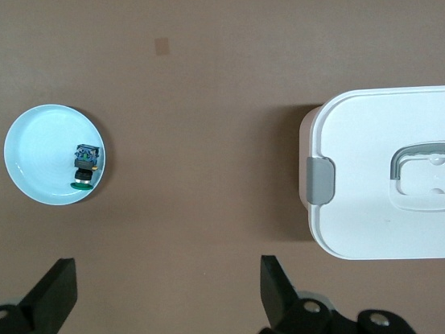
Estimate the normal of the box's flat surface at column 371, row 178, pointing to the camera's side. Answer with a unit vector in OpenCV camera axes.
[0.08, 0.20, -0.98]

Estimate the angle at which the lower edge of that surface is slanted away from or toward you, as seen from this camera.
15° away from me

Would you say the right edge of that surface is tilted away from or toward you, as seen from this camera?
away from me

